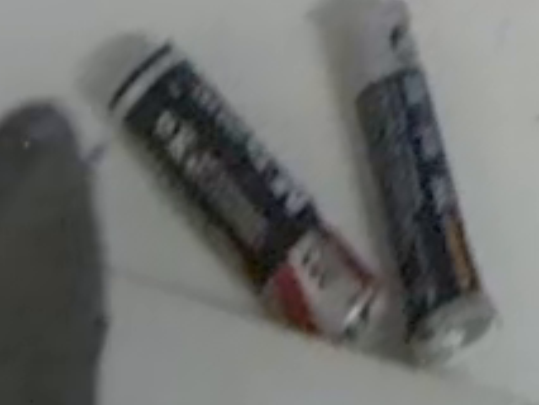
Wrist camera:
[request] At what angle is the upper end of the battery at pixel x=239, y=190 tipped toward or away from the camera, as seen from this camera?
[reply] Away by 9°
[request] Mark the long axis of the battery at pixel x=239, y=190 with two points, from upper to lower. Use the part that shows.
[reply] x=115, y=47 and x=366, y=336
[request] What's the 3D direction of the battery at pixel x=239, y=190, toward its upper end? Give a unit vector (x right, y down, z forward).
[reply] (-0.70, -0.70, 0.14)
